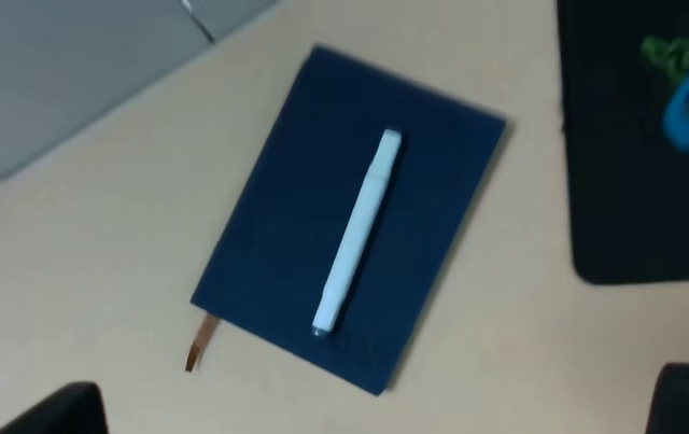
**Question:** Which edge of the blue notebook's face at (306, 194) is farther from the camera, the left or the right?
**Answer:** Left.

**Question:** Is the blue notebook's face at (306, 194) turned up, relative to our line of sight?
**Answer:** Yes.

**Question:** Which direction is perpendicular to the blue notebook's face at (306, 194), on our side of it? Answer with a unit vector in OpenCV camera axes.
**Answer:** x=-0.14, y=-0.23, z=-0.96

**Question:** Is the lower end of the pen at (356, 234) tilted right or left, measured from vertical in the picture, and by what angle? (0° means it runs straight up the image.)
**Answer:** Left by 20°.

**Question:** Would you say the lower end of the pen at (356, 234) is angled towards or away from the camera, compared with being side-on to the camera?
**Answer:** Towards.

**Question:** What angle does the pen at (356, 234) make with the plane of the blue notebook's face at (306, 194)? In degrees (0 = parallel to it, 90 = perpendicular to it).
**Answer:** 0°.

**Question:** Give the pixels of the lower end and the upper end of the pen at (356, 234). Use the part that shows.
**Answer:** (318, 336) and (395, 131)

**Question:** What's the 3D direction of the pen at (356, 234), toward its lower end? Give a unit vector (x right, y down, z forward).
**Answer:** x=-0.35, y=0.92, z=-0.17

